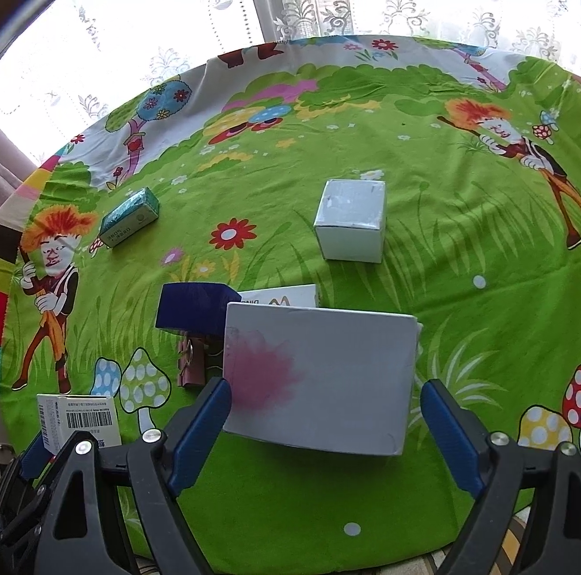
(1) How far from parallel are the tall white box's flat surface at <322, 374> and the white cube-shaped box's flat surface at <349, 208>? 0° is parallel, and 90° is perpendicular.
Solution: 17 degrees
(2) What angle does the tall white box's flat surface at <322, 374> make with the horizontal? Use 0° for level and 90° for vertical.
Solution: 15 degrees
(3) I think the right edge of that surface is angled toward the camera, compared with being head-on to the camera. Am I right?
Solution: yes
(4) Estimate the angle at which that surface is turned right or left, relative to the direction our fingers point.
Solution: 9 degrees left
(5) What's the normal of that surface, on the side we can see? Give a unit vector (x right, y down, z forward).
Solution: (-0.26, -0.19, -0.95)
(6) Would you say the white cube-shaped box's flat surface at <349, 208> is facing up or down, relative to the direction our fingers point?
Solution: up
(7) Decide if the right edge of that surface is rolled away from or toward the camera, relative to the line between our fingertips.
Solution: toward
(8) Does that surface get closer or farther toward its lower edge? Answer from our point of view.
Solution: closer
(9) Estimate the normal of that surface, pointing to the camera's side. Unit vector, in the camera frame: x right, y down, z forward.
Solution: (-0.28, -0.47, -0.84)
